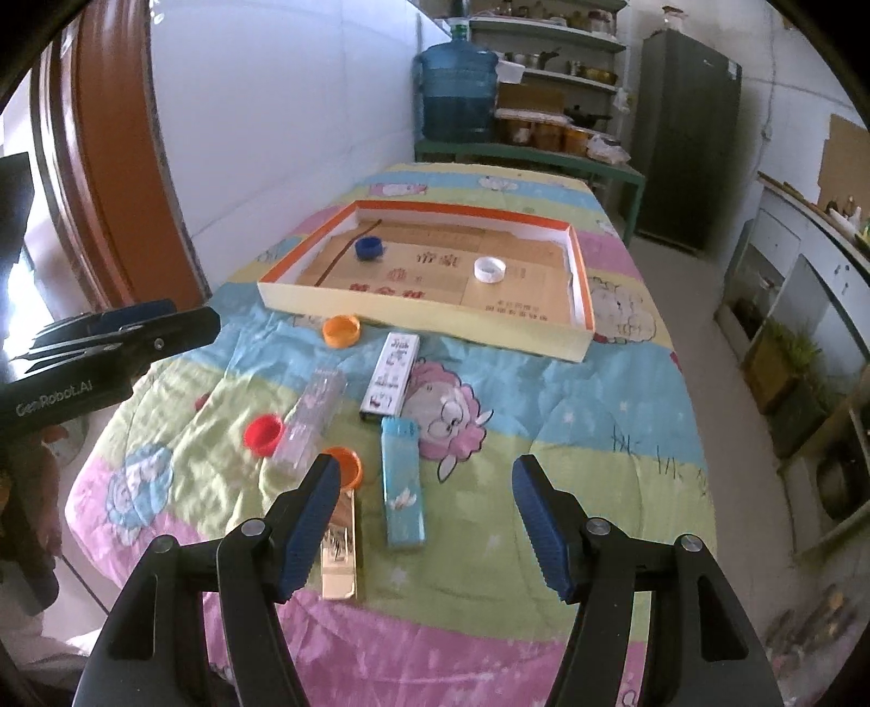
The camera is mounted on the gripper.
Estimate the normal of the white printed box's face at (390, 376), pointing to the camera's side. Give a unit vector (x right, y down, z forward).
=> x=-0.01, y=-0.71, z=-0.70
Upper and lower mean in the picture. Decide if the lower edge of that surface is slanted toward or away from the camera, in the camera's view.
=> toward
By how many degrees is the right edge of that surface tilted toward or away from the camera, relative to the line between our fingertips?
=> 2° toward
